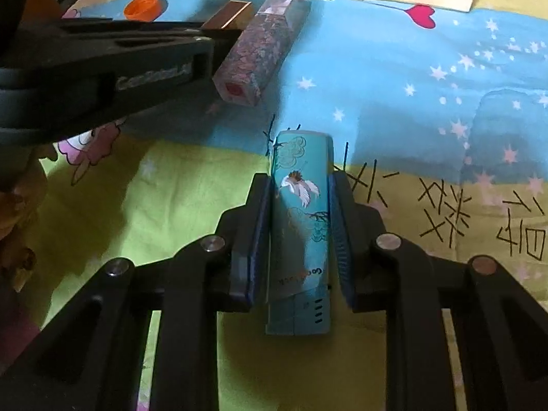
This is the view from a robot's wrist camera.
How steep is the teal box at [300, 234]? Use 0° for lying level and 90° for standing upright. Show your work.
Ends: upper [303, 130]; lower [296, 335]
Axis, lower to upper (right, down, forward): x=0.07, y=-0.95, z=0.31
Up: x=-0.19, y=-0.33, z=-0.92
Result: 0°
